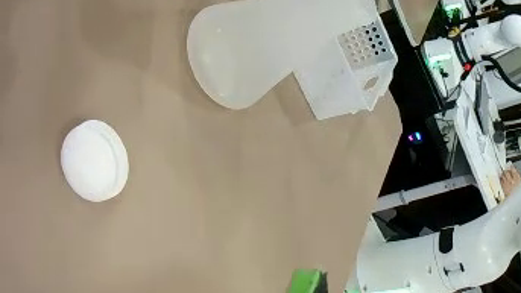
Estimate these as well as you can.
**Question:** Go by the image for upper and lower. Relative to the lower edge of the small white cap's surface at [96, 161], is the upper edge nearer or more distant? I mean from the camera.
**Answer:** More distant.

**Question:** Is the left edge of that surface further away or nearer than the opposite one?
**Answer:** Nearer.

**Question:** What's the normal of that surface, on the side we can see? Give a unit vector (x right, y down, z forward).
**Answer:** [0.80, -0.26, -0.54]

